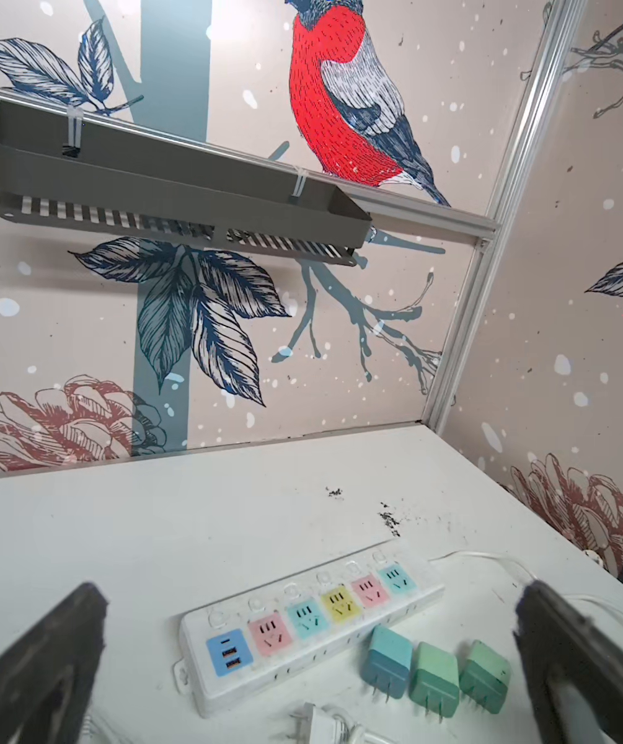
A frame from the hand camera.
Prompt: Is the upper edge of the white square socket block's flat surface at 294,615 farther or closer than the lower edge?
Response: farther

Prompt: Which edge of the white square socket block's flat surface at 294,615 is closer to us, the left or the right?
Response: the left edge

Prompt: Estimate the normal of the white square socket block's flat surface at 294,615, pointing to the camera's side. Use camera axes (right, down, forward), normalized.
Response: (0.21, -0.90, -0.38)

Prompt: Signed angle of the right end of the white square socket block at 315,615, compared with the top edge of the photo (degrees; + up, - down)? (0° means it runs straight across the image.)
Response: 24

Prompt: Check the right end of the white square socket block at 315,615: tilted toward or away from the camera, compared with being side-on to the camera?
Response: away from the camera

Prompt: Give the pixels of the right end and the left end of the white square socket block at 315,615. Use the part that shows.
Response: 434,562 and 184,673

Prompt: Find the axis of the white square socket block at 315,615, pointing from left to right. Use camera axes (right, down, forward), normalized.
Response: (0.83, -0.04, 0.56)

